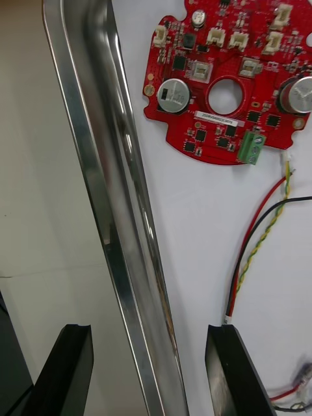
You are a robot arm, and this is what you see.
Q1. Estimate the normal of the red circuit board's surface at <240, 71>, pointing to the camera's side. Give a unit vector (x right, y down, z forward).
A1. [-0.15, 0.37, -0.92]

